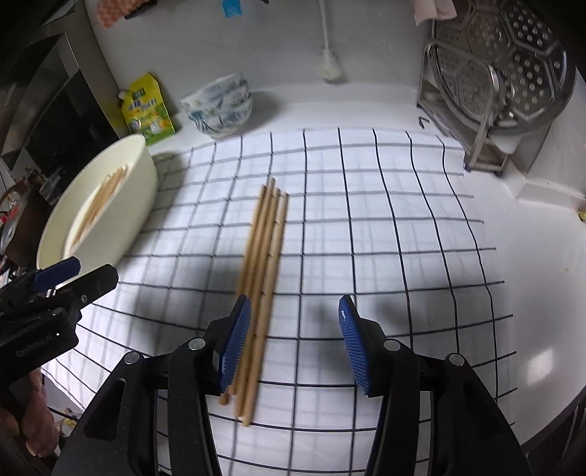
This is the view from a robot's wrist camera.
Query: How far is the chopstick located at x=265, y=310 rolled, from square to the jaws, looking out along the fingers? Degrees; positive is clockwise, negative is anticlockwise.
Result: 10
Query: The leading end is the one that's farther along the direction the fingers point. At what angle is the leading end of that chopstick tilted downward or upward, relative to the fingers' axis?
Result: 46 degrees upward
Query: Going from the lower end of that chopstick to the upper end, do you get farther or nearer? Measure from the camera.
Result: farther
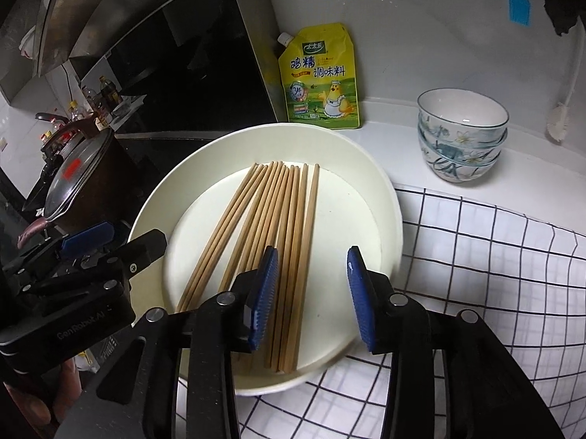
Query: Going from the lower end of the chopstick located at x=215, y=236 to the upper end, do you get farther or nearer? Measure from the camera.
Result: farther
